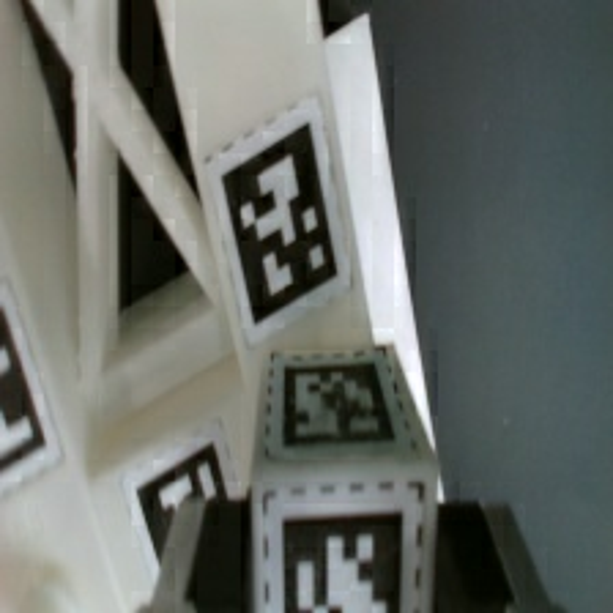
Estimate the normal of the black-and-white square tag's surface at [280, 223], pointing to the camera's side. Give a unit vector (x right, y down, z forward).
x=0.03, y=0.30, z=-0.95
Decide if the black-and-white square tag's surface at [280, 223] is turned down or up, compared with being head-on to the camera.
down
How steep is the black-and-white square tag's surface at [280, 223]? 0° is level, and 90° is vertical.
1°
